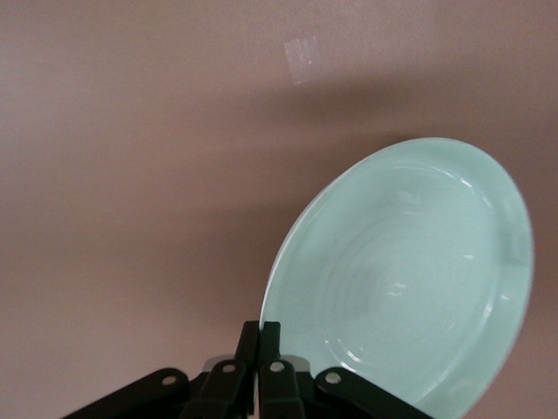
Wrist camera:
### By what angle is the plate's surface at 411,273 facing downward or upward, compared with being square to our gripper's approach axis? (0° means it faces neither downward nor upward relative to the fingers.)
Down by 9 degrees.

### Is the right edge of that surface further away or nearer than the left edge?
Further away.

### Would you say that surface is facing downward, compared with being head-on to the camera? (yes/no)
Yes.

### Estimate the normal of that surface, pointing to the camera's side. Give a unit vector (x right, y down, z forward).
[0.22, 0.22, -0.95]

